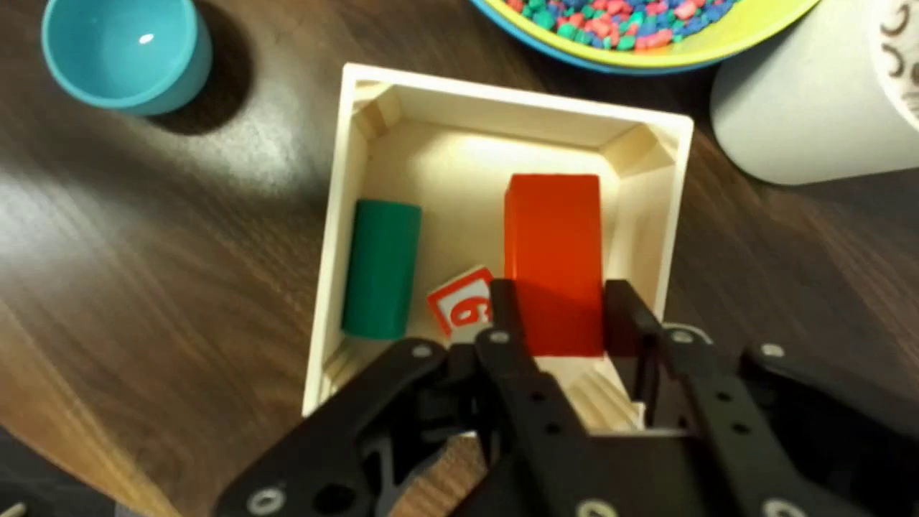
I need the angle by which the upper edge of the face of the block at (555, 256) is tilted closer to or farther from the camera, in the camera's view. Farther from the camera by 3 degrees.
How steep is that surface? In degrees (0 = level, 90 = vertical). 8 degrees.
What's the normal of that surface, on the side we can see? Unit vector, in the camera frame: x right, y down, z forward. x=-0.03, y=-0.05, z=-1.00
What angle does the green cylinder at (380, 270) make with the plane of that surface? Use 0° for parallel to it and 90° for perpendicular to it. 6 degrees.
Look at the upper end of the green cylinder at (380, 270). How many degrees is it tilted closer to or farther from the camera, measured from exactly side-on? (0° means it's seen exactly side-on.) Closer to the camera by 6 degrees.
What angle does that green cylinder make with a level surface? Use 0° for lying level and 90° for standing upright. 1 degree.
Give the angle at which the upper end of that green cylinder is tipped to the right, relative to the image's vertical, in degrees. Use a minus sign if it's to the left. 5
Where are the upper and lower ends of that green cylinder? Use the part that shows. (386, 201) and (374, 339)
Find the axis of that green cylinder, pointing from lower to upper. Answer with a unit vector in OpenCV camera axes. x=0.09, y=-0.99, z=-0.06
